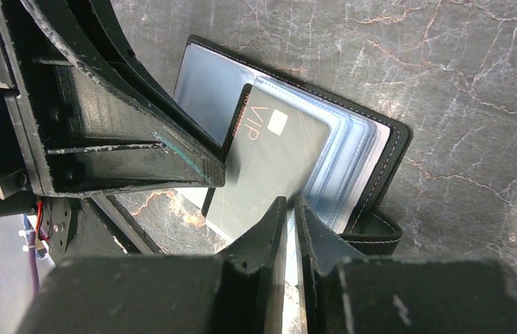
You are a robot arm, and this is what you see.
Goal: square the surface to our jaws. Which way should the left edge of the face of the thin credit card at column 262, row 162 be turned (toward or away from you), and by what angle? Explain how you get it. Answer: Normal (right, down, forward): [-0.58, 0.10, -0.81]
Line between the fingertips: [0.99, 0.00, -0.12]
Result: Turn it toward me by 28 deg.
